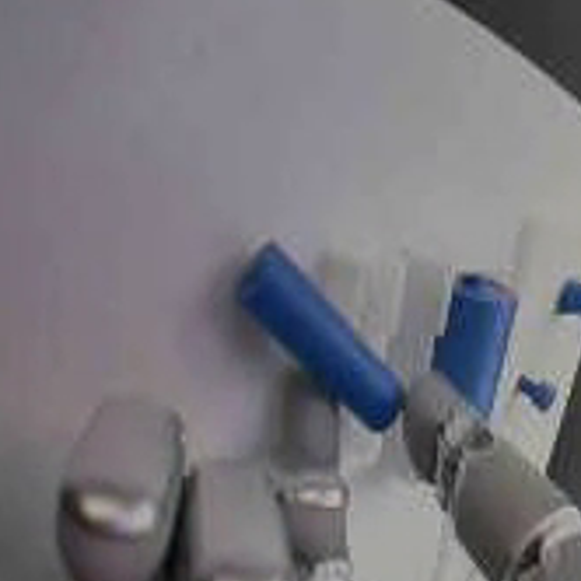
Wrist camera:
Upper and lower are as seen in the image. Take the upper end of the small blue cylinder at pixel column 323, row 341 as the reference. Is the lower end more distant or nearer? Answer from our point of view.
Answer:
More distant
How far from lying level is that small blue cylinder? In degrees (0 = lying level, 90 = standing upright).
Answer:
21 degrees
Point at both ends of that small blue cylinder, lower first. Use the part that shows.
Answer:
column 395, row 419 and column 249, row 263
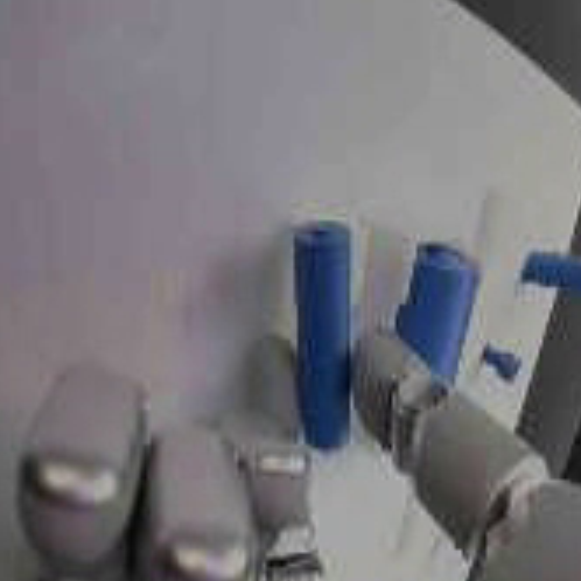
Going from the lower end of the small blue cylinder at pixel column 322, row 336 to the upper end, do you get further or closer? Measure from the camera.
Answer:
Closer
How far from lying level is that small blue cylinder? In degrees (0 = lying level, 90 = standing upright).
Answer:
1 degree
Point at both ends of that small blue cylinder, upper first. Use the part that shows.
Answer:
column 321, row 222 and column 324, row 449
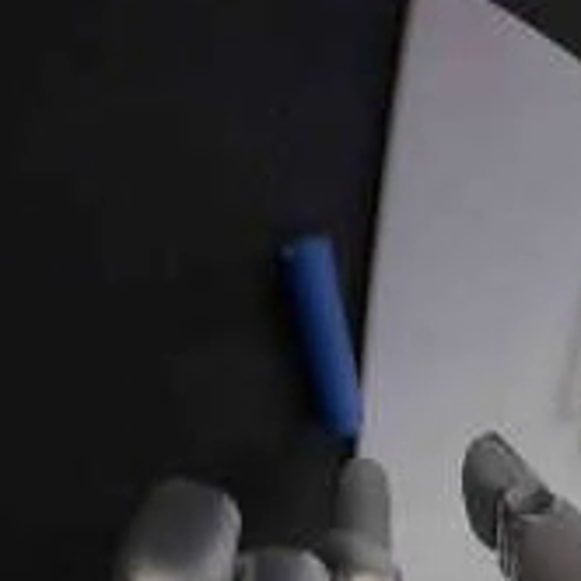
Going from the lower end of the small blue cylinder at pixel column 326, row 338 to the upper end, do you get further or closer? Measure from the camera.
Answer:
Closer
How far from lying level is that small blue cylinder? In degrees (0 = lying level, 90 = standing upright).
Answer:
1 degree
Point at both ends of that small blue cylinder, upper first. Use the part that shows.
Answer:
column 305, row 236 and column 348, row 438
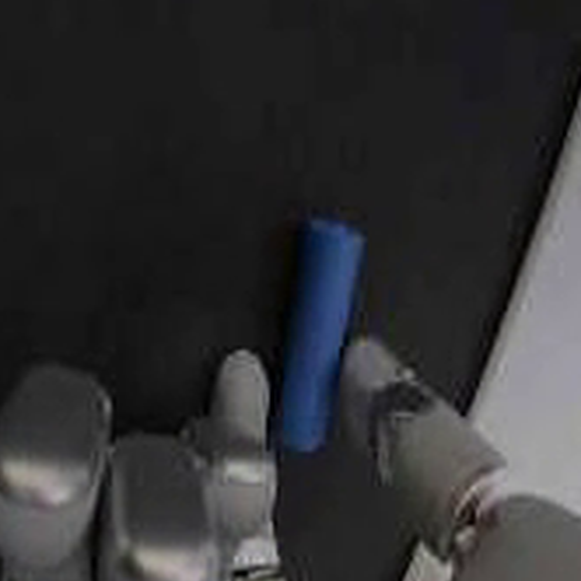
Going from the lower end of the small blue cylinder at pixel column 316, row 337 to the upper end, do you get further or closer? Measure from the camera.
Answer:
Closer
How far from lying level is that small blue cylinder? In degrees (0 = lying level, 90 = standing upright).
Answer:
1 degree
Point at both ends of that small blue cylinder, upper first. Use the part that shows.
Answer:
column 335, row 222 and column 297, row 451
